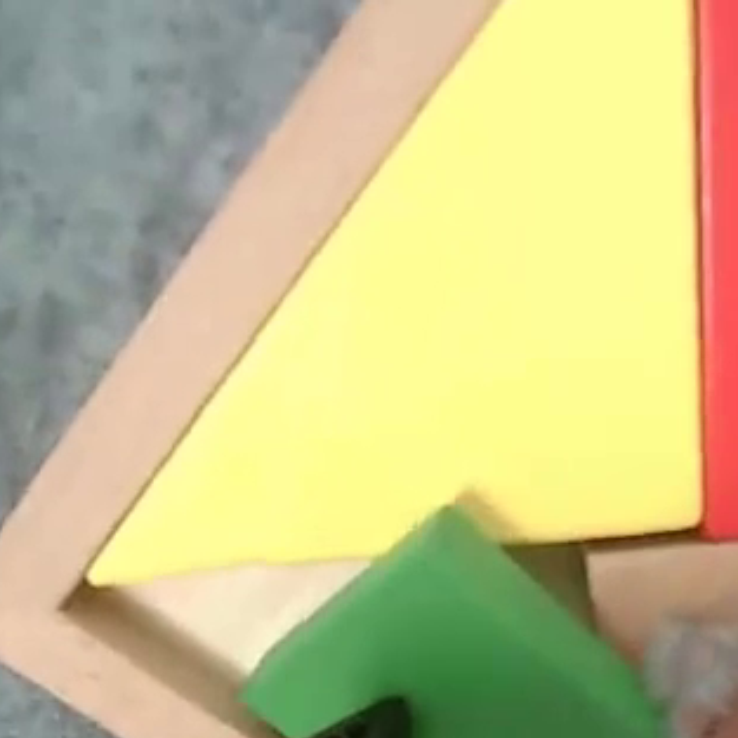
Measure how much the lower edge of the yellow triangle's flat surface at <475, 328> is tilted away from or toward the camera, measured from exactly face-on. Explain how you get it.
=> Normal (right, down, forward): (-0.11, 0.19, -0.97)
Result: 9° away
